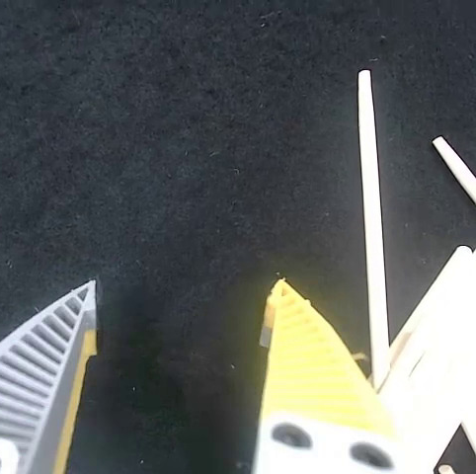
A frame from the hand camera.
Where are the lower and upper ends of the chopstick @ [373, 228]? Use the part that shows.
[382, 388] and [363, 70]
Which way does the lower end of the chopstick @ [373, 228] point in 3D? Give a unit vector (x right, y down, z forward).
x=-0.01, y=0.98, z=-0.21
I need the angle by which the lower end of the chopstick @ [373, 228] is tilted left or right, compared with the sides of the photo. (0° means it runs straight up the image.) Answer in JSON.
{"direction": "right", "degrees": 3}
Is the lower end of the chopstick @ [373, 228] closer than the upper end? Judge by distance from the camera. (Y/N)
Y
